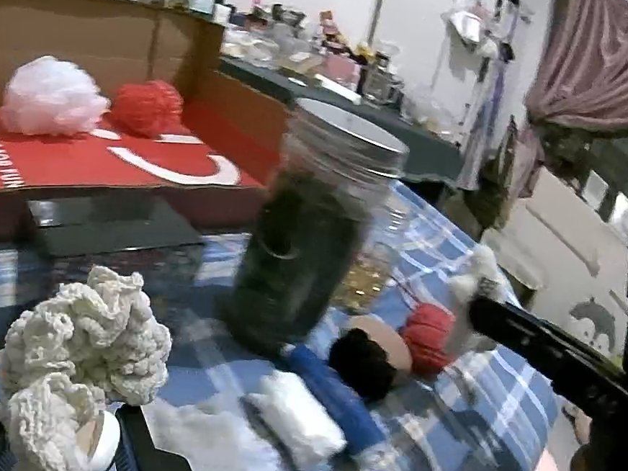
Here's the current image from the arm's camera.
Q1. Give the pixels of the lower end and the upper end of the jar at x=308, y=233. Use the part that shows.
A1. x=251, y=349 and x=355, y=114

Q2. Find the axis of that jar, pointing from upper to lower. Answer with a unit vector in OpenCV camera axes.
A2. x=-0.41, y=0.83, z=0.38

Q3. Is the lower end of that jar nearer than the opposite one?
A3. no

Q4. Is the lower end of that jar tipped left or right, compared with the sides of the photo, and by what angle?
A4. left by 24 deg

